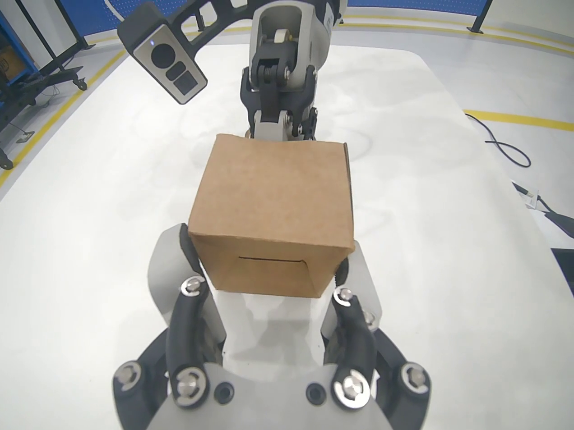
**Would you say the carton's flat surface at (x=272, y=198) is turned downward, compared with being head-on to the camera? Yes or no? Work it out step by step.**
Normal (right, down, forward): x=0.09, y=-0.56, z=-0.82
Result: no

